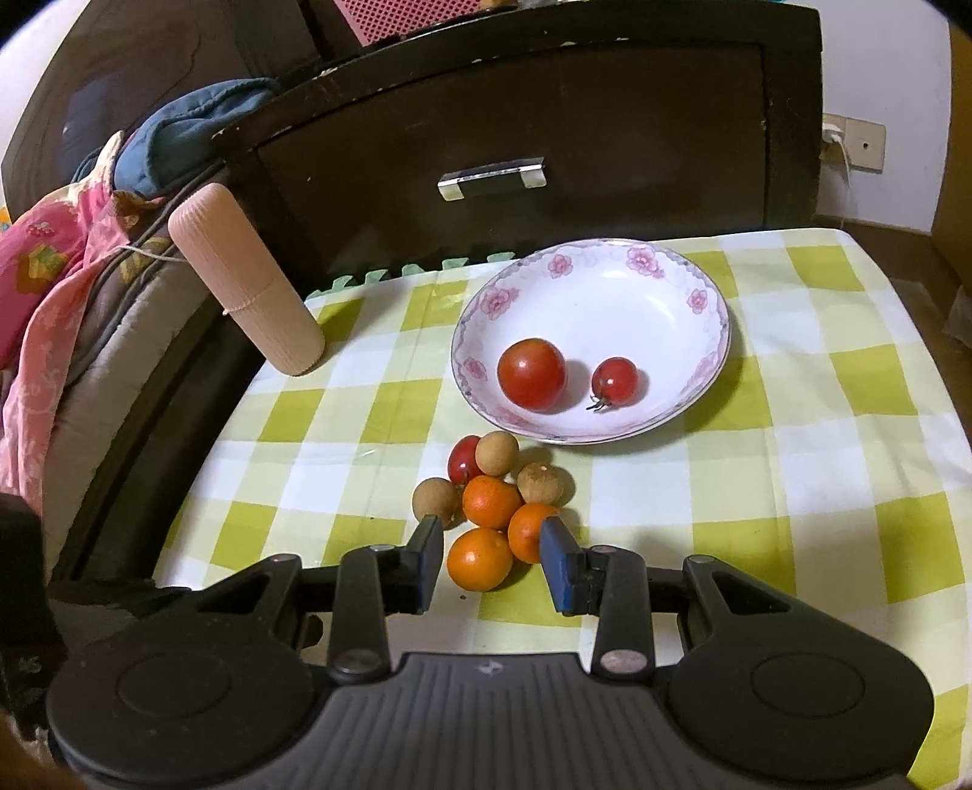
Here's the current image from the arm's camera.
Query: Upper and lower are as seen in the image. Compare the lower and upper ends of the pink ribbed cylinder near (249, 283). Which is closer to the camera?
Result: The upper end.
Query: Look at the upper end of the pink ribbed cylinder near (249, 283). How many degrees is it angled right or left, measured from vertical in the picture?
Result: 35° left.
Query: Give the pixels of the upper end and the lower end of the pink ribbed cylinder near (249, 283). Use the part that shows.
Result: (190, 196) and (313, 369)
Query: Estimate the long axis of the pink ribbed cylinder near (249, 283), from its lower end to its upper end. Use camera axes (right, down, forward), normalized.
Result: (-0.26, -0.61, -0.75)
